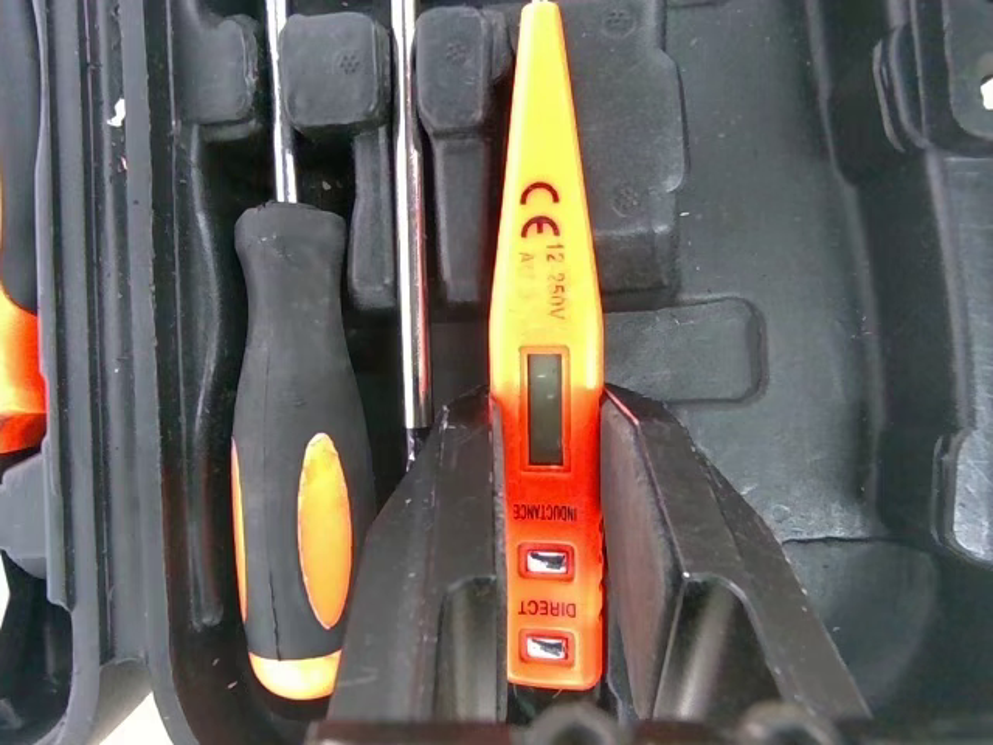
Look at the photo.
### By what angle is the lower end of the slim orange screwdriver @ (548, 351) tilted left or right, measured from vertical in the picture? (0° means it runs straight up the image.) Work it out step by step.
Ends: lower (557, 689); upper (537, 0)
Result: 2 degrees right.

